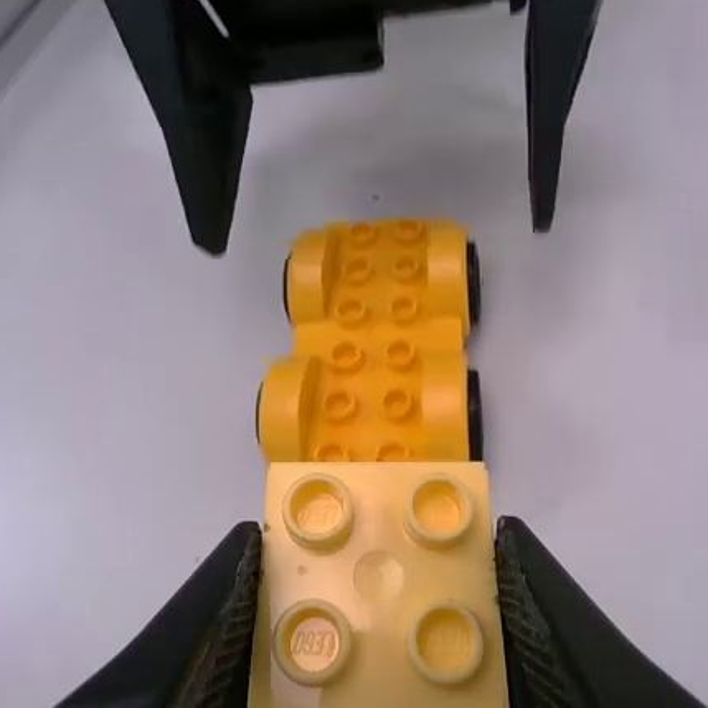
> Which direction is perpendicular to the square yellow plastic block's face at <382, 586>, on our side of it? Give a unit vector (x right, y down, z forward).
[-0.08, -0.43, -0.90]
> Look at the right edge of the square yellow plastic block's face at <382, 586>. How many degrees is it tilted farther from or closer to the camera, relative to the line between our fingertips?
closer to the camera by 2 degrees
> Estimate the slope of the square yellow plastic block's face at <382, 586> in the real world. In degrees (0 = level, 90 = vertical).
11 degrees
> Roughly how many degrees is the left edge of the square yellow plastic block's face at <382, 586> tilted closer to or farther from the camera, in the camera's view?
farther from the camera by 2 degrees
